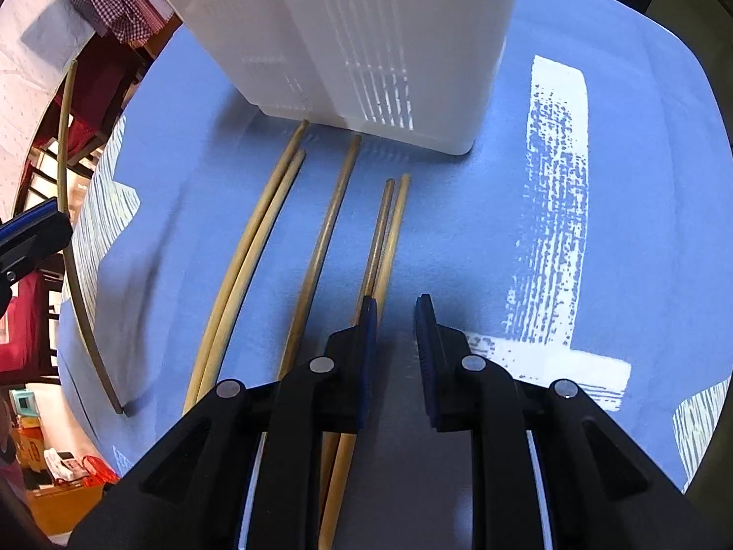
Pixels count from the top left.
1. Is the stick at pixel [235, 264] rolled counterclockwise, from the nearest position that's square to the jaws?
No
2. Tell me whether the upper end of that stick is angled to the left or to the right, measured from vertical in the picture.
To the right
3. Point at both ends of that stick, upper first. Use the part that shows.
[307, 121] and [187, 415]
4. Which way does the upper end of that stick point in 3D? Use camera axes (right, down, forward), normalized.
[0.40, -0.92, 0.03]
